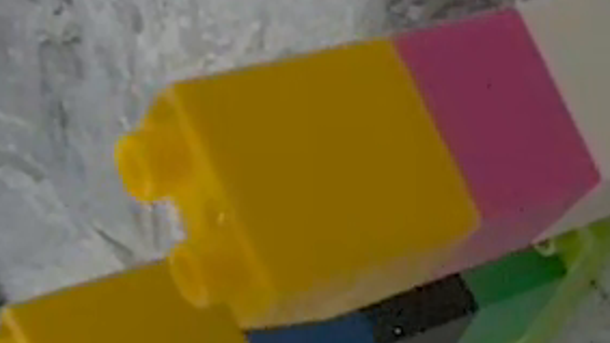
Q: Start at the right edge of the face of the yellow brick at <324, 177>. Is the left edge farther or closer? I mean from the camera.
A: closer
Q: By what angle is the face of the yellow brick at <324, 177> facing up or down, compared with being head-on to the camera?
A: 19° up
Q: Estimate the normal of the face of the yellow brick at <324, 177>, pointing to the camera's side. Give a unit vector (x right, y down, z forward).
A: (0.23, -0.31, -0.92)
